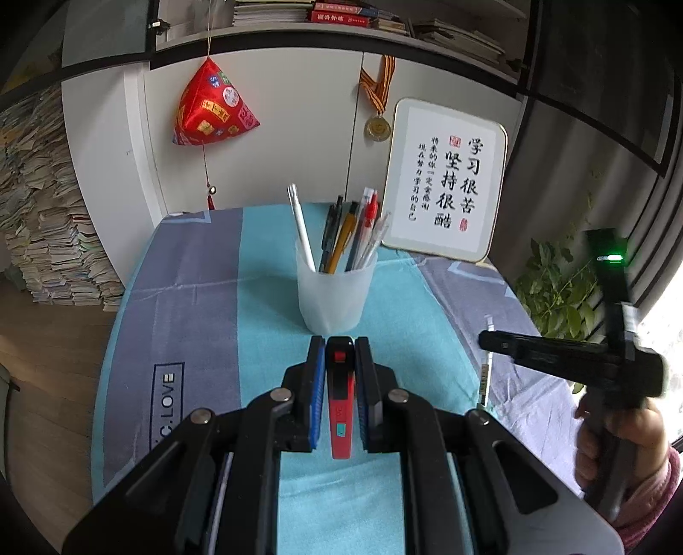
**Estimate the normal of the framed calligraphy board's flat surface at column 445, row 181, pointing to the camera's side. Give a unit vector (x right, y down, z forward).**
[-0.06, 0.33, -0.94]

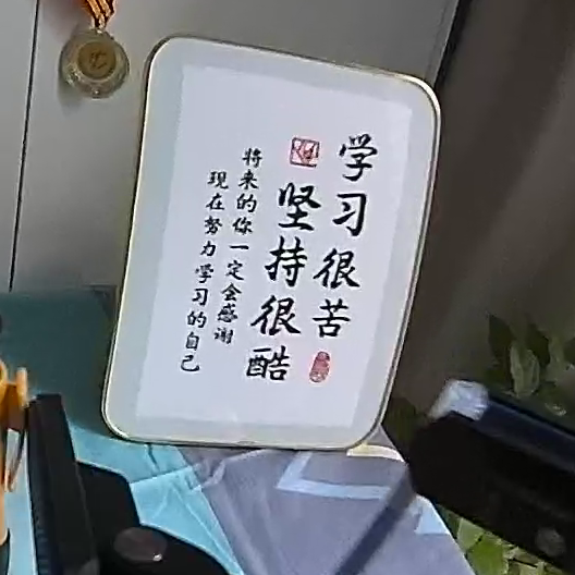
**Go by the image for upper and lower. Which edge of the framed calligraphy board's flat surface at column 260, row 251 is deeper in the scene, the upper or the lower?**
the lower edge

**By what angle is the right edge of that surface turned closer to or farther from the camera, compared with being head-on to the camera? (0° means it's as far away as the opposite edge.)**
farther from the camera by 19°

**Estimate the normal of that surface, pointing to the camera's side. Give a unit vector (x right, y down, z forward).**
[0.35, 0.24, -0.90]

